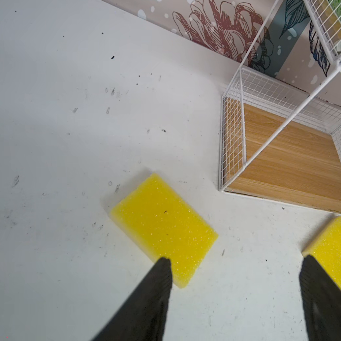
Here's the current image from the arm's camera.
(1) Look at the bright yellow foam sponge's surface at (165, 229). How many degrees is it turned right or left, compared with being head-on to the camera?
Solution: 12 deg right
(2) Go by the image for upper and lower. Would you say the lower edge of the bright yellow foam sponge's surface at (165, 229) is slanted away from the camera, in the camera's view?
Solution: no
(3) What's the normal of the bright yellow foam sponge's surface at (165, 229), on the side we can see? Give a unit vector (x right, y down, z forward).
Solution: [0.23, -0.43, -0.87]
